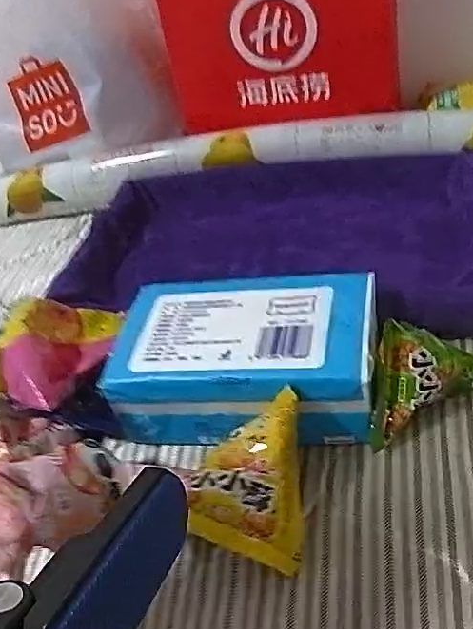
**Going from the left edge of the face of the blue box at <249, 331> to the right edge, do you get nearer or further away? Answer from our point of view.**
nearer

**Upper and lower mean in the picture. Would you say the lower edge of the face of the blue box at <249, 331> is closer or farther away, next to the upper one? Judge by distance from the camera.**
closer

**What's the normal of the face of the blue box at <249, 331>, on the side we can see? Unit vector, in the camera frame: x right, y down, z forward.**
x=-0.25, y=-0.72, z=-0.64

